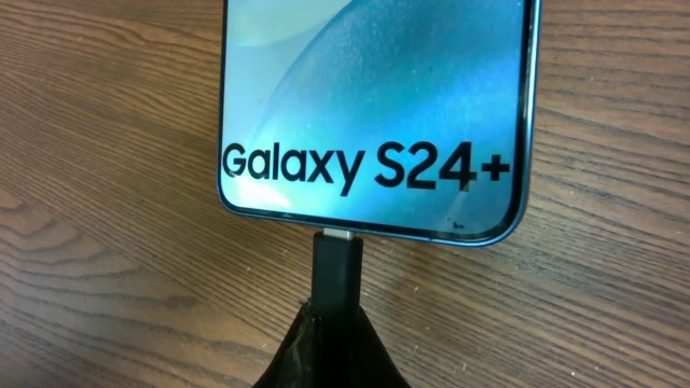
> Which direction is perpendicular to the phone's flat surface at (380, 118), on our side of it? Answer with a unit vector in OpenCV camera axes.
[-0.37, 0.04, -0.93]
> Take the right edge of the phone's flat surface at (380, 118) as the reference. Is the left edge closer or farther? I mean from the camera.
Farther
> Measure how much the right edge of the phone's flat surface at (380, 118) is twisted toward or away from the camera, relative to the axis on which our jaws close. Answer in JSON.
{"direction": "toward", "degrees": 22}
